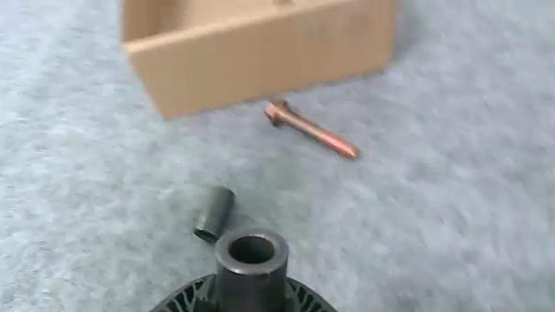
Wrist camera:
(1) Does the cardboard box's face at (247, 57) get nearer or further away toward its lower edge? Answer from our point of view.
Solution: Further away
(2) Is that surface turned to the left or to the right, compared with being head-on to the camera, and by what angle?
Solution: Right by 6 degrees
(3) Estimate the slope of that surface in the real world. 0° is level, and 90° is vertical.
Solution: 90 degrees
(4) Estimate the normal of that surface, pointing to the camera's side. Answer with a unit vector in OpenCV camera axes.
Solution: x=0.13, y=0.77, z=-0.62
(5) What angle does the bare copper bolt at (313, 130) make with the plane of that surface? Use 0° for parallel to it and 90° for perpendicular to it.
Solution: 46 degrees
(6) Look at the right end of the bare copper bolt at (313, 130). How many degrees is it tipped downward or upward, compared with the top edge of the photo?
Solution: Down by 29 degrees
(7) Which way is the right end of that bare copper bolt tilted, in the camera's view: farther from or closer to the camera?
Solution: Closer
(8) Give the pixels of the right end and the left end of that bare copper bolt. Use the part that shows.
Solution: (358, 155) and (267, 105)
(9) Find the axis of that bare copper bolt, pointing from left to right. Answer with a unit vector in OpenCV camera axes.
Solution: x=0.78, y=0.46, z=-0.42
